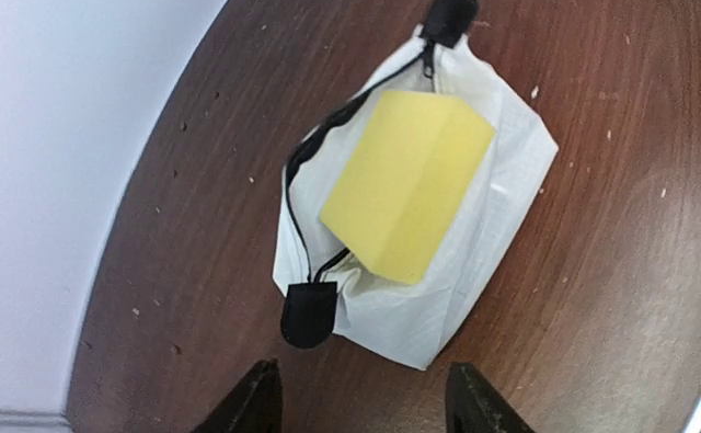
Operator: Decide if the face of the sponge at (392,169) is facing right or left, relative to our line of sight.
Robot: left
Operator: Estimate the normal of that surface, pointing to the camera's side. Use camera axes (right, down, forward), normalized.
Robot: x=-0.78, y=-0.29, z=-0.55
